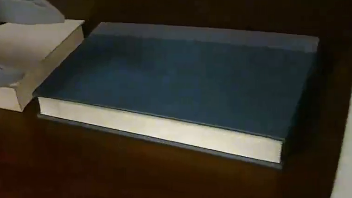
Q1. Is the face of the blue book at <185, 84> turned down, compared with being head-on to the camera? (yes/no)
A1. no

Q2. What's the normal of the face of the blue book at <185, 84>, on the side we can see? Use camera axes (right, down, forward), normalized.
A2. (-0.07, -0.80, -0.60)

